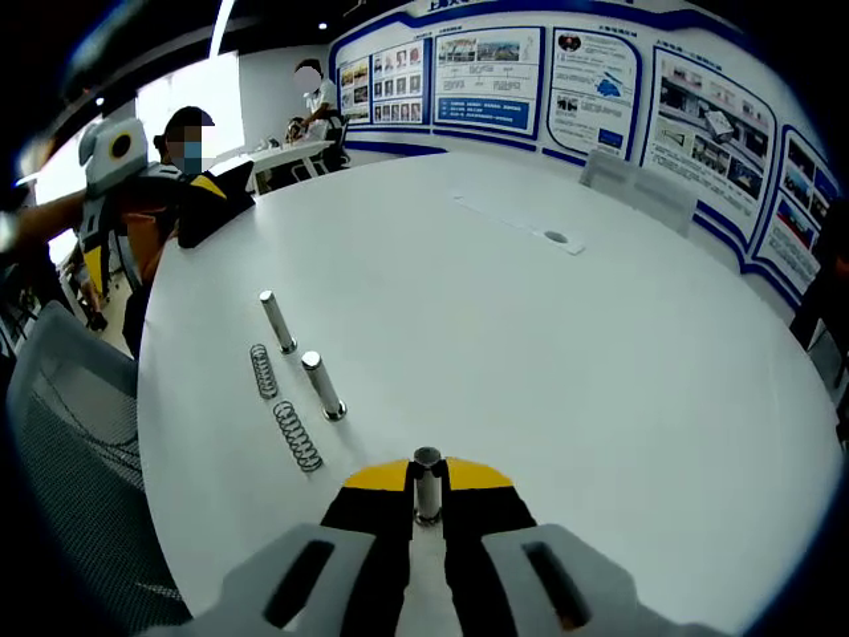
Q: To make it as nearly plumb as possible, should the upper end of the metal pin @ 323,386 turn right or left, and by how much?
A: 0°
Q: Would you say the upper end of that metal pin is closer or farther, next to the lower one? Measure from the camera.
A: closer
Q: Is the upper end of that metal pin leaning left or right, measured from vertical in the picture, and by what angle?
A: left by 26°
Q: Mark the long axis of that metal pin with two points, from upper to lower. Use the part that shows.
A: 307,352 and 339,419
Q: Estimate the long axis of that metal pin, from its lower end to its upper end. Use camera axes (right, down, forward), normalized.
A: [0.01, -0.74, -0.68]
